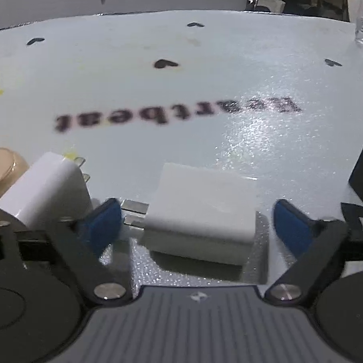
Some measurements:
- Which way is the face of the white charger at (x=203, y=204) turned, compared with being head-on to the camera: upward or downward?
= up
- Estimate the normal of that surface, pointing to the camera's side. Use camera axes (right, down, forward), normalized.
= [0.03, -0.73, -0.68]
